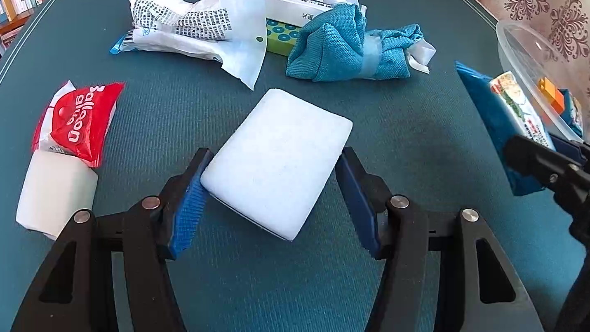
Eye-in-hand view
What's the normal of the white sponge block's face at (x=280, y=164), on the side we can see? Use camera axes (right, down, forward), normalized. x=0.14, y=-0.35, z=-0.93
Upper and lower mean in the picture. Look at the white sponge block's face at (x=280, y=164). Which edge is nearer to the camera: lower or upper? the lower edge
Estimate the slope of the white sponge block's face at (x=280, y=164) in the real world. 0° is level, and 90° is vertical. 4 degrees
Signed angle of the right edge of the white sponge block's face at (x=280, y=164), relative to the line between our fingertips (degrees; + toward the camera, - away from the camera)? -4
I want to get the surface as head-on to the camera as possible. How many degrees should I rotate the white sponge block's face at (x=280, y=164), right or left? turn it 5 degrees left
